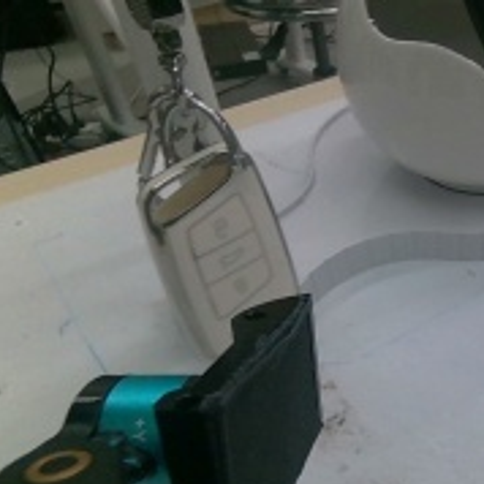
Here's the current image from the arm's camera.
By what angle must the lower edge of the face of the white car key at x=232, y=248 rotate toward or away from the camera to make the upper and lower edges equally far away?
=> Turn it 11° toward the camera
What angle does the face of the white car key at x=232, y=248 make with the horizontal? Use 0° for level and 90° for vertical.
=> 76°
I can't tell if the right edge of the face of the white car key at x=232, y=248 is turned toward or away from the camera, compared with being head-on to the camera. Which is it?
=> Away from the camera
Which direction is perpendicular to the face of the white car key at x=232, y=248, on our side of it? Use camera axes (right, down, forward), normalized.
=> [0.49, 0.17, -0.85]
